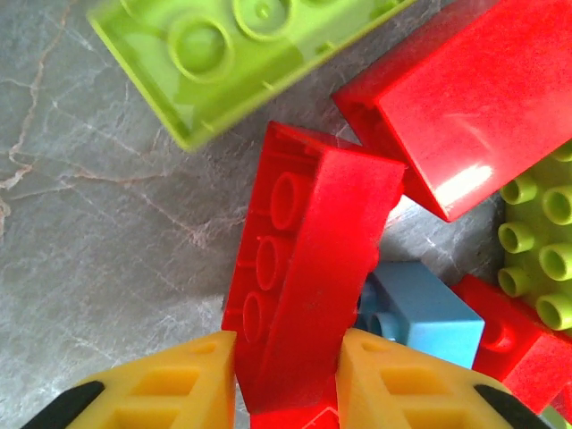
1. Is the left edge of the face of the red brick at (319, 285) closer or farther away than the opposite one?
Closer
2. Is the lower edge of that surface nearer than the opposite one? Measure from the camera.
No
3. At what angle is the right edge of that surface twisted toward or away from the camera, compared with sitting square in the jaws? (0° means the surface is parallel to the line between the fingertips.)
14 degrees away from the camera
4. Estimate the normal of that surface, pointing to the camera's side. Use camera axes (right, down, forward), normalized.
x=0.23, y=0.33, z=-0.92
